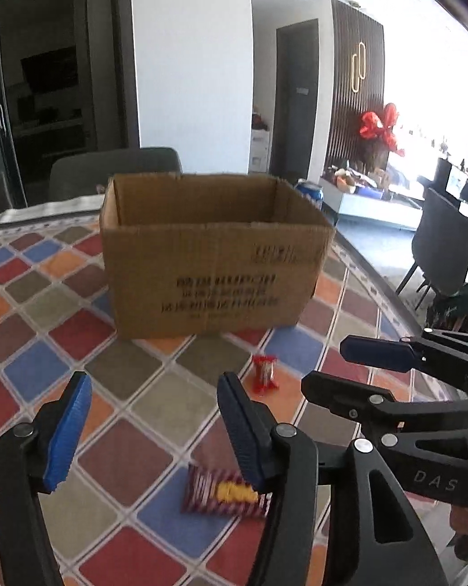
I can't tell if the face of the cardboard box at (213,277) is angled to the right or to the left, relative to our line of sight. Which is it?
right

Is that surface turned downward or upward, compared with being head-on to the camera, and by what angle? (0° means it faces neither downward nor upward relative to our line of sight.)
down by 41 deg

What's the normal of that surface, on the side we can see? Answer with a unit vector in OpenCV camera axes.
x=0.24, y=0.69, z=-0.69

